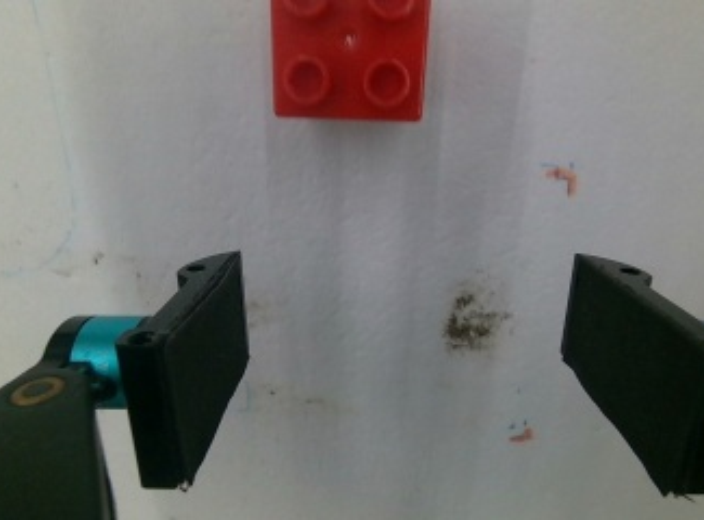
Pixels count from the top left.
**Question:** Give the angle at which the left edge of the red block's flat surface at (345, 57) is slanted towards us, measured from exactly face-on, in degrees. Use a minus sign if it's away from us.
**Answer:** -3

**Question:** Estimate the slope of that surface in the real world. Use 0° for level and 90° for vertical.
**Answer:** 0°

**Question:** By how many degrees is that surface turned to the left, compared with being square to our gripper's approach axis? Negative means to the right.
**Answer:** 2

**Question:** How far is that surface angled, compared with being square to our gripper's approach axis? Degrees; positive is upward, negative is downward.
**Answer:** -4

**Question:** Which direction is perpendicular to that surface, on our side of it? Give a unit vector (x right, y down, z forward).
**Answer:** x=-0.05, y=0.36, z=-0.93

